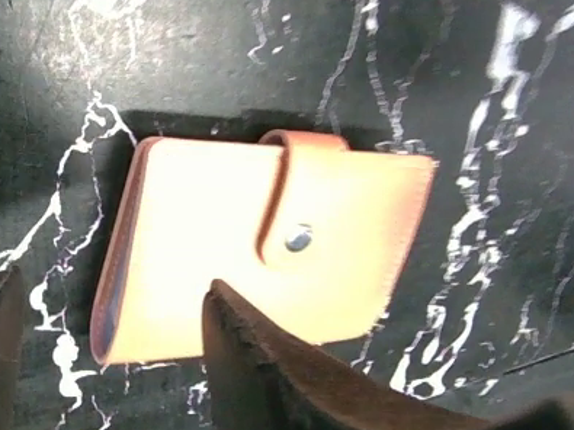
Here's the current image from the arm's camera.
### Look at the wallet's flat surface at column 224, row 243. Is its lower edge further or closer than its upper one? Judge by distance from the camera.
further

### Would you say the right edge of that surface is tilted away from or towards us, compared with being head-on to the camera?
away

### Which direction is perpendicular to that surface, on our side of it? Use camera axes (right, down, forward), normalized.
x=0.54, y=0.47, z=-0.69

